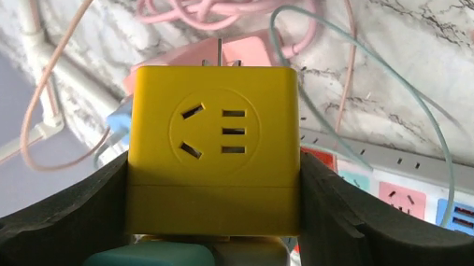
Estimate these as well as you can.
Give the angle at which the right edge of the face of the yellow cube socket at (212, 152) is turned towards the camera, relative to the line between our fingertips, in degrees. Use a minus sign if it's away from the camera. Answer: 0
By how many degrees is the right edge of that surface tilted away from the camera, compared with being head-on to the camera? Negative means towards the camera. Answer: -4
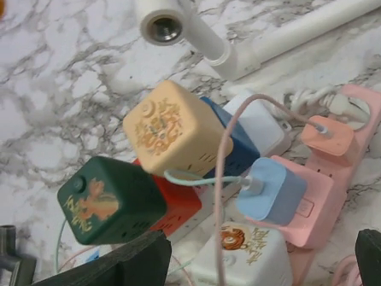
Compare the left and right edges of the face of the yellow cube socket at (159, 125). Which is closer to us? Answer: The right edge
